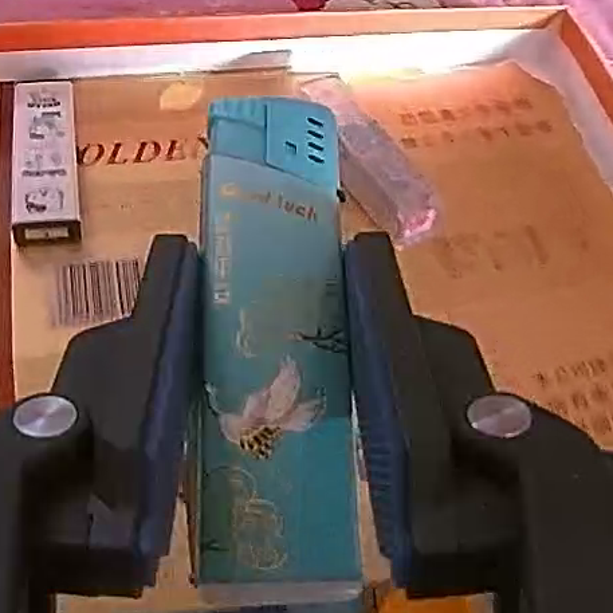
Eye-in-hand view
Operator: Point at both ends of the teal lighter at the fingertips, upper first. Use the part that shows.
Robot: (x=266, y=97) and (x=284, y=599)
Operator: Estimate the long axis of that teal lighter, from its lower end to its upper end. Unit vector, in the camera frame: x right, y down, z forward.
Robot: [-0.05, -0.93, 0.36]
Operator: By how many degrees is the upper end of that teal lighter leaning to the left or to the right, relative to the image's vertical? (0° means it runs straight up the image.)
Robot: left by 2 degrees
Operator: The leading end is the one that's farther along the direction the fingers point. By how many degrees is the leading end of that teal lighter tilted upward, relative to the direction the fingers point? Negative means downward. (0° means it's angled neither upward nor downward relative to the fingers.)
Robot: 35
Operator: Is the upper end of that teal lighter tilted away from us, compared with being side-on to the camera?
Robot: yes
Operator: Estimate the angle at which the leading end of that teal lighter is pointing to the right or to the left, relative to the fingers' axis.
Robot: left by 2 degrees
